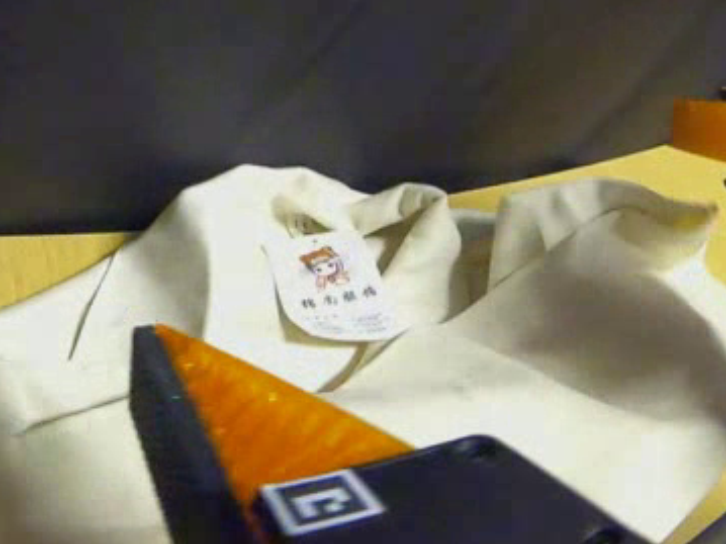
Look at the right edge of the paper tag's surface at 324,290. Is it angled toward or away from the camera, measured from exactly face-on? Away
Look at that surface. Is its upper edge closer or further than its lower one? Further
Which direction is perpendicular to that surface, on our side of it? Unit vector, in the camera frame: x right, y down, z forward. x=0.56, y=-0.44, z=-0.70
